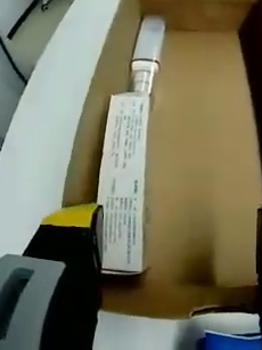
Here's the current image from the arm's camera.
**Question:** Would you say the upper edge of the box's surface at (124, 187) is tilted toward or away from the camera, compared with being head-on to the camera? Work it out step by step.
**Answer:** Normal (right, down, forward): (-0.16, -0.29, -0.94)
Result: away from the camera

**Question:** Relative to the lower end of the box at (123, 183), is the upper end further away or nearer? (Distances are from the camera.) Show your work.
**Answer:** Ends: upper (127, 92); lower (124, 273)
Axis, lower to upper (right, down, forward): (0.02, -0.96, 0.29)
Result: further away

